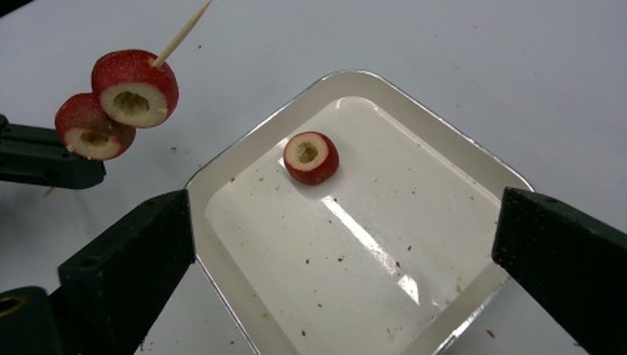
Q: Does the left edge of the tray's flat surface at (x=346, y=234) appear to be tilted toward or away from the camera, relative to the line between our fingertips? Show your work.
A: Normal (right, down, forward): x=-0.16, y=-0.45, z=-0.88
Line between the fingertips: x=1.00, y=0.01, z=0.01
Result: Away.
